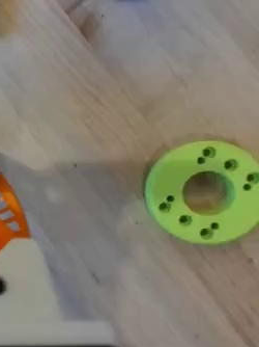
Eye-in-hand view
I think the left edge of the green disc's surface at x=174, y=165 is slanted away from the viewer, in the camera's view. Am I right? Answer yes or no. no
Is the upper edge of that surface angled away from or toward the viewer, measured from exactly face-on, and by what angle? 0°
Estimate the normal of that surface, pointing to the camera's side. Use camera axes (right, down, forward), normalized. [0.16, 0.02, -0.99]
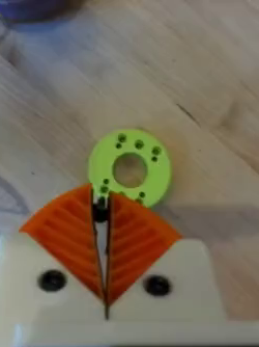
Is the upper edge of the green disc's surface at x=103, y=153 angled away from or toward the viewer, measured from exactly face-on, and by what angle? 7° away from the viewer
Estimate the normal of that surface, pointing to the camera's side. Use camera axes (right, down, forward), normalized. [0.04, -0.06, -1.00]
